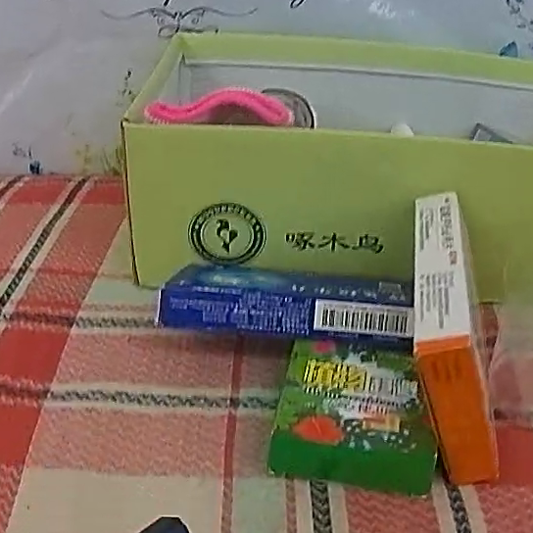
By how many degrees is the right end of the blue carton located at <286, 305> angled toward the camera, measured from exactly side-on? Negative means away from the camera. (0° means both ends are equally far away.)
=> 6
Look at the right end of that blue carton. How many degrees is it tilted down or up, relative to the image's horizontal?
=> down by 5 degrees
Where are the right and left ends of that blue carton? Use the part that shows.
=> <414, 316> and <158, 295>
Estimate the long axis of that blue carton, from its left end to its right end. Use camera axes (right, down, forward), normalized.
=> x=0.99, y=0.08, z=-0.14
